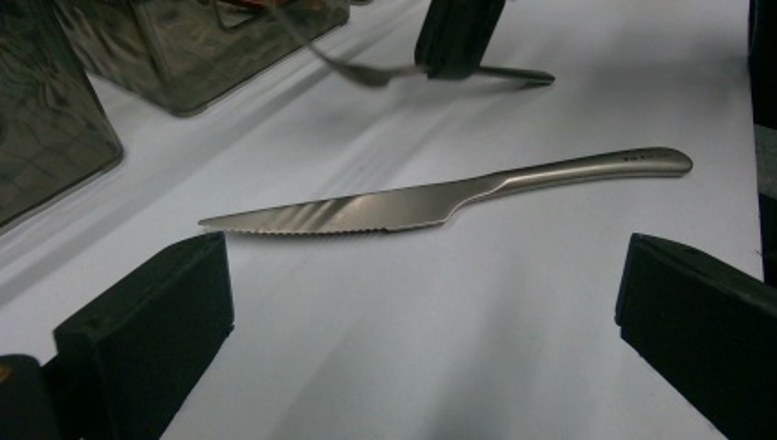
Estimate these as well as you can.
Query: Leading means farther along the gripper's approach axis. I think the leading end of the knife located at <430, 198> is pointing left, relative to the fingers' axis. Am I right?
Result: no
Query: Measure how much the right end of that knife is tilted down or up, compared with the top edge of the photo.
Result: 10 deg up
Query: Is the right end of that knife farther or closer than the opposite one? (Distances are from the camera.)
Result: farther
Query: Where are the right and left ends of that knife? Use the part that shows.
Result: <690, 151> and <203, 240>
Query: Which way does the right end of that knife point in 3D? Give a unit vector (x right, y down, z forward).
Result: (0.95, -0.18, 0.24)
